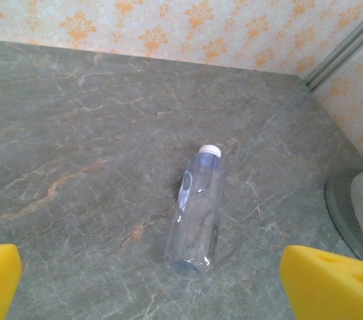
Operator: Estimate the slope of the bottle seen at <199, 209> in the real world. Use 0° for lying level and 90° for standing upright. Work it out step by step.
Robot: Ends: lower <184, 277>; upper <212, 145>
Axis, upper to lower (right, down, forward): (-0.22, 0.71, -0.68)
Up: (0.41, -0.55, -0.73)
Result: 1 degree.
